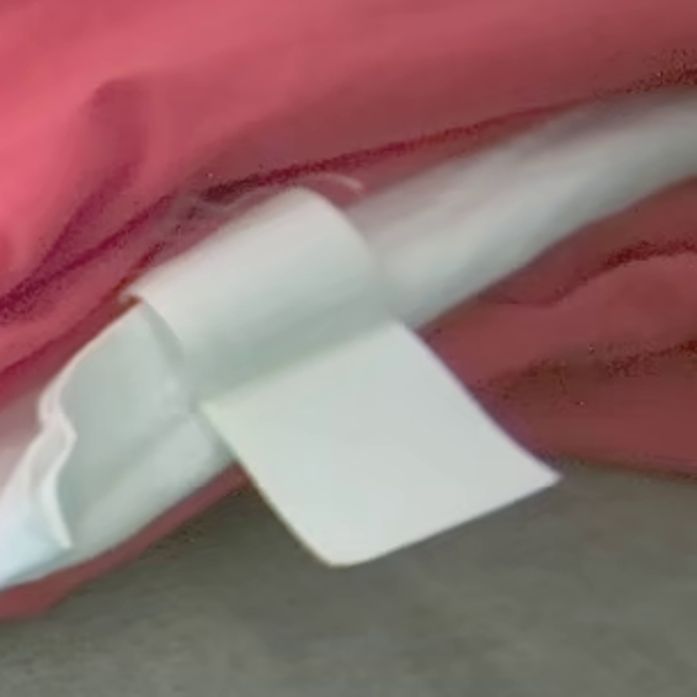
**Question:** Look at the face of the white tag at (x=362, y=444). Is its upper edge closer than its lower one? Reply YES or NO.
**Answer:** NO

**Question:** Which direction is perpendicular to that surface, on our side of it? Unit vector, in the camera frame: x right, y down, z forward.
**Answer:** x=-0.02, y=-0.65, z=-0.76

